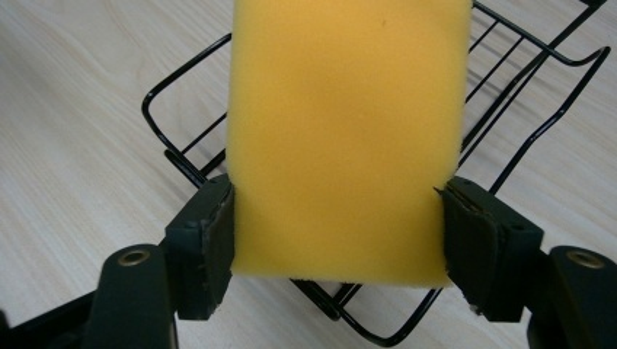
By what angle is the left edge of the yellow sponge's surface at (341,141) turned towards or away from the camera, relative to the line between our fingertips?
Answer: 3° away from the camera
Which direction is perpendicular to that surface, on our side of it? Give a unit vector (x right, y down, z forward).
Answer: (-0.04, 0.08, -1.00)
